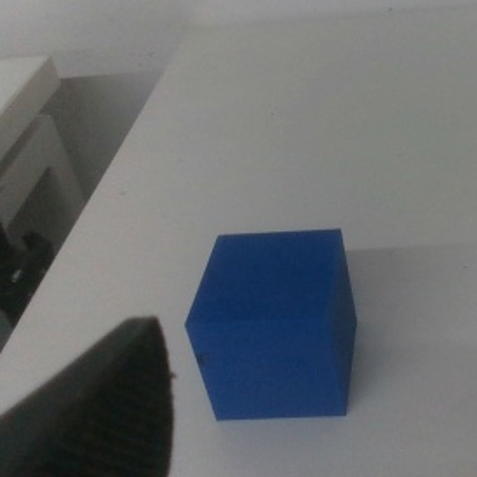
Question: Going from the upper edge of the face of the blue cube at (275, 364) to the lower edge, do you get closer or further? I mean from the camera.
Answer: Further.

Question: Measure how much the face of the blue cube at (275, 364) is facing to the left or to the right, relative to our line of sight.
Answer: 10° to the left.

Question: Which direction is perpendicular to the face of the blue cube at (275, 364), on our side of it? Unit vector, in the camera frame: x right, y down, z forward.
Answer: (-0.15, 0.66, -0.74)

